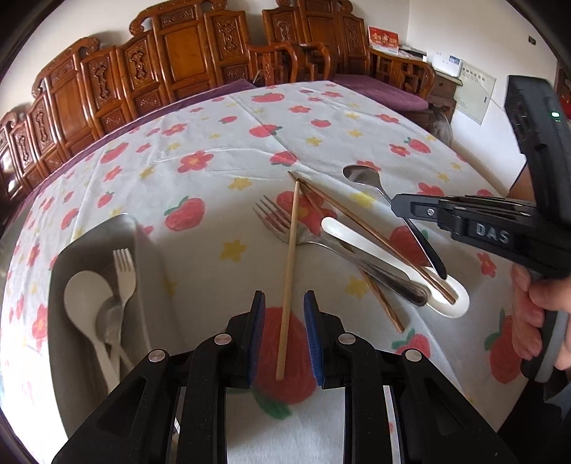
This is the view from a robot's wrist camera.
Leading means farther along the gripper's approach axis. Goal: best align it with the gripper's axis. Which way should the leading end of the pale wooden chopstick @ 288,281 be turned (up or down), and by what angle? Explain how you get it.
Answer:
Ends: upper 297,181; lower 279,381
Axis, lower to upper (right, down, forward): (0.09, -0.80, 0.59)
Fingers: (-0.01, -0.22, 0.98)
Result: turn it 41° down
